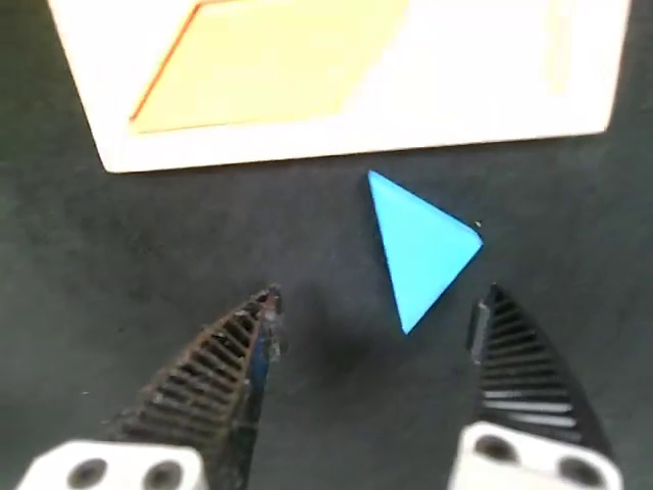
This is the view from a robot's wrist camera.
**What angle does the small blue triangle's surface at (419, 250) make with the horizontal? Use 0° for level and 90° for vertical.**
6 degrees.

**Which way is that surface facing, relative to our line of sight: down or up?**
Down.

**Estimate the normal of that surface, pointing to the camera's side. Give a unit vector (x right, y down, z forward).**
x=-0.06, y=0.42, z=-0.91

